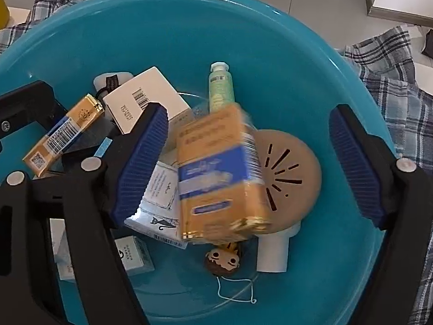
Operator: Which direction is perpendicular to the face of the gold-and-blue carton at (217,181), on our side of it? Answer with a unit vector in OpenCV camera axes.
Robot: x=-0.55, y=-0.39, z=-0.74
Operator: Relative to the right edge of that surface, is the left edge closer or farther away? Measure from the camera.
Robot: Farther away
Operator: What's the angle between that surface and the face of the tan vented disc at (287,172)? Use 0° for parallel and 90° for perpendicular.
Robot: 23°
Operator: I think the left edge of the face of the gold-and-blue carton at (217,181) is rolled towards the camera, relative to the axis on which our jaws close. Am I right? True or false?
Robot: False
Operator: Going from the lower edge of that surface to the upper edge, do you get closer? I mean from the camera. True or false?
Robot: False
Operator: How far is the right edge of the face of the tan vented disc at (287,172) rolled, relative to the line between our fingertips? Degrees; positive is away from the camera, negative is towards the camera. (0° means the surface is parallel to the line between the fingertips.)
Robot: -6
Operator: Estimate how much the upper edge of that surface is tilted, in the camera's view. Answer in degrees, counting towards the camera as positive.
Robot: -19
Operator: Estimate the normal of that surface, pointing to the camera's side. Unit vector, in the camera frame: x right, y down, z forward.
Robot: x=-0.19, y=-0.37, z=-0.91
